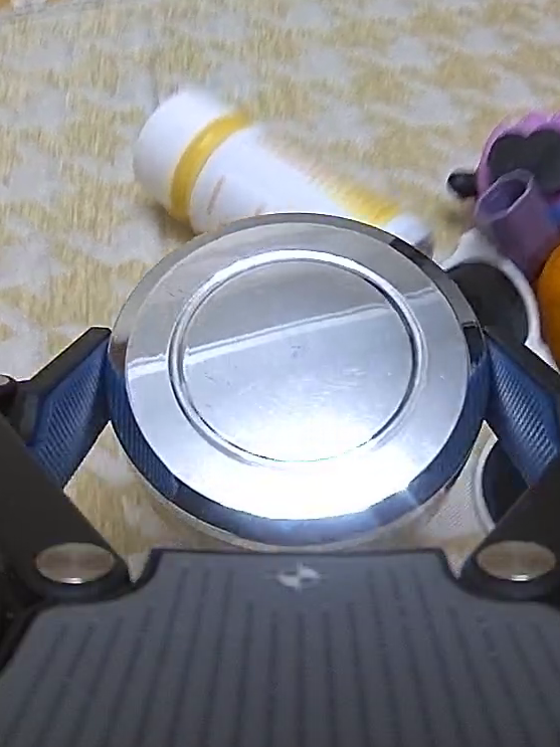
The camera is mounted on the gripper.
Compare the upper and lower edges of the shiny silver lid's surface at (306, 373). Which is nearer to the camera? lower
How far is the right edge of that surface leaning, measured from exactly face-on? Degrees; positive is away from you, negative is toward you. -3
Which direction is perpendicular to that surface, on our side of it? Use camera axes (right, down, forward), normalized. [-0.07, -0.41, -0.91]
